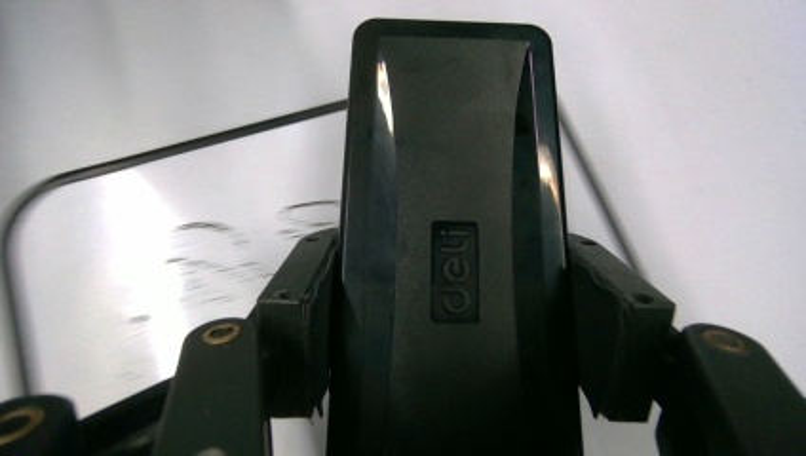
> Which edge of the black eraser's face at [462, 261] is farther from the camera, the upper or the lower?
the upper edge
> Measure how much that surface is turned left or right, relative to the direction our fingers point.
0°
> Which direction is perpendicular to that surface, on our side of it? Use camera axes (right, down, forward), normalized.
[0.00, -0.22, -0.98]
